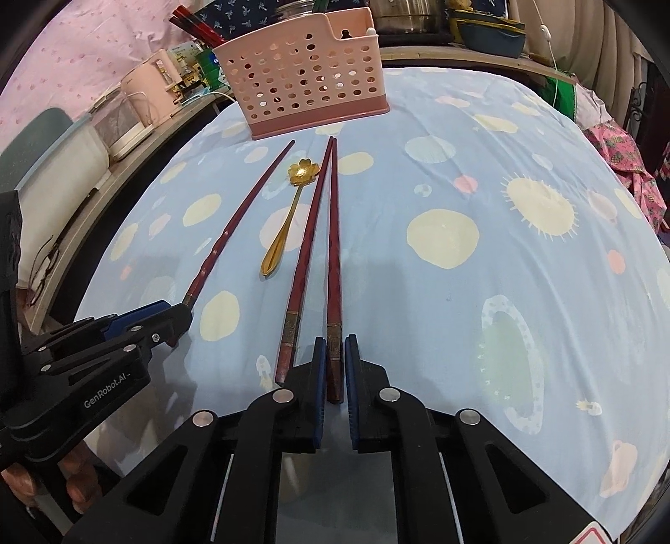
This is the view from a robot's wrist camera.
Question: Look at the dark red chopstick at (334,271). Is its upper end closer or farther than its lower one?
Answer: Farther

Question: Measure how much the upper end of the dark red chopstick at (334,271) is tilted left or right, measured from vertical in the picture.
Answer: 0°

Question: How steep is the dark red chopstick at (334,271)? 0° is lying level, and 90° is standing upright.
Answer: 1°

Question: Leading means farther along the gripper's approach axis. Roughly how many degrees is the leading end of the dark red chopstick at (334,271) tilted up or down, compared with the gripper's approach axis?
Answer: 42° up

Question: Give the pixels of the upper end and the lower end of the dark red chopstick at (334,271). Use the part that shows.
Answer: (334,139) and (335,403)

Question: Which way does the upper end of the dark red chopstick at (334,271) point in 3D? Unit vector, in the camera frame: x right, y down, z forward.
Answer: (0.00, -0.81, 0.58)

